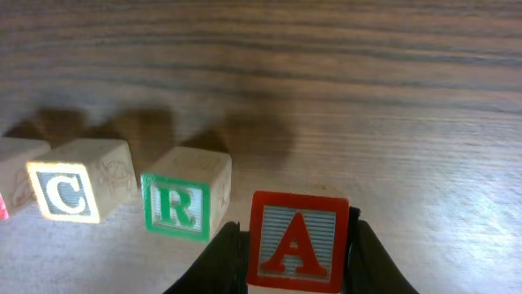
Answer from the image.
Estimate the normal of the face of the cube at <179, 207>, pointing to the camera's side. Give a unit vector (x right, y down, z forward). [-0.14, 0.33, -0.94]
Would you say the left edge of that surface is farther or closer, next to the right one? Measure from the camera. Farther.
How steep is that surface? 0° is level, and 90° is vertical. 4°.
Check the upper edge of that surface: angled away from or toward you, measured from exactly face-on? Toward.
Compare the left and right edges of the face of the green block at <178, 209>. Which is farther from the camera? Left.
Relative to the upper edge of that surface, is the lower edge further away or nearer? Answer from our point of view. Further away.
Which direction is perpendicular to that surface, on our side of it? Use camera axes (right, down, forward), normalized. [-0.14, 0.33, -0.93]
